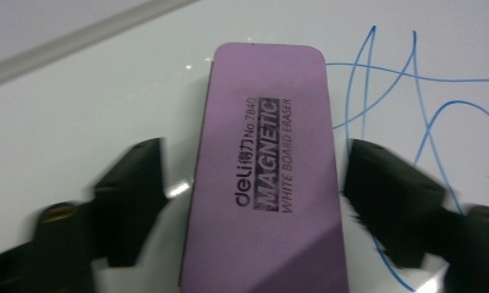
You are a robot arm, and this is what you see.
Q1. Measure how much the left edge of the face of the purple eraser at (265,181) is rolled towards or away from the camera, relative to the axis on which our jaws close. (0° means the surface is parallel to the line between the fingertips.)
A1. 0 degrees

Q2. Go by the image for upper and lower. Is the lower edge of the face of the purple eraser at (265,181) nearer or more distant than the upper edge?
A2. Nearer

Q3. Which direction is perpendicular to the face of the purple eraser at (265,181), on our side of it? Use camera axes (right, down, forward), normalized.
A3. x=0.05, y=-0.40, z=-0.91

